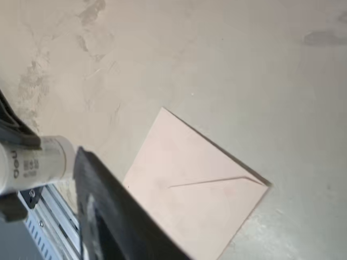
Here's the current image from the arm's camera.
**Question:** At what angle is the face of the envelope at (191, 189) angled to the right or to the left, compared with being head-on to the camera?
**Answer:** 28° to the left.

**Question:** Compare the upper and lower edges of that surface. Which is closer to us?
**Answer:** The upper edge.

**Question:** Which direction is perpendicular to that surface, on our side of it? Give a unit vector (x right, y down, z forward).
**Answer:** [-0.47, 0.14, -0.87]

